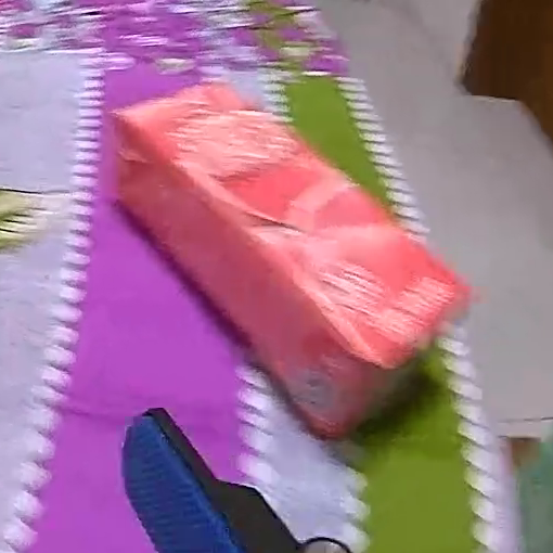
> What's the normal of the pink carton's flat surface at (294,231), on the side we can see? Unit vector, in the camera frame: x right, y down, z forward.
[0.25, -0.69, -0.68]
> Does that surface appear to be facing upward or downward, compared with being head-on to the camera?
up
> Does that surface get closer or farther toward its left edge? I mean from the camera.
closer
